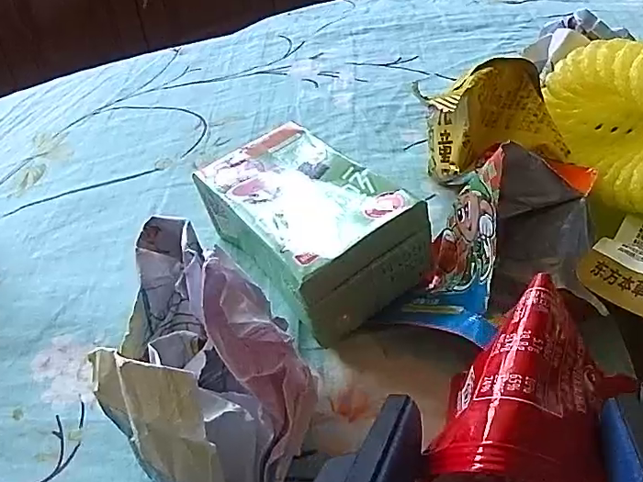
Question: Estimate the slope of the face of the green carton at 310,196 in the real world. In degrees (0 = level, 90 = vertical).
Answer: 3 degrees.

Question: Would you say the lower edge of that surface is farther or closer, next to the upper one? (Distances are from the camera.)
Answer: Closer.

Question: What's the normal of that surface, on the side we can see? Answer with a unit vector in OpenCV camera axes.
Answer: x=-0.20, y=-0.75, z=-0.63

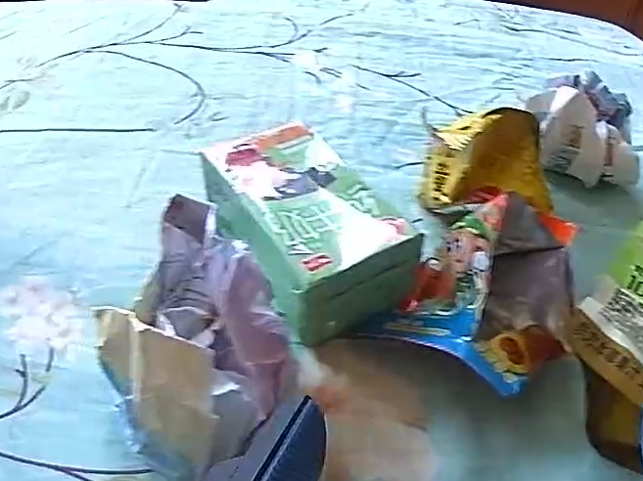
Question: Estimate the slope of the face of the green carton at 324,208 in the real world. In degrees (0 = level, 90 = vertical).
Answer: 3 degrees.

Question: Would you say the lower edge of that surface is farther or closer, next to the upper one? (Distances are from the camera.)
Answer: Closer.

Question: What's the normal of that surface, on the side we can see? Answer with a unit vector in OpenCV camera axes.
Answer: x=0.05, y=-0.74, z=-0.67

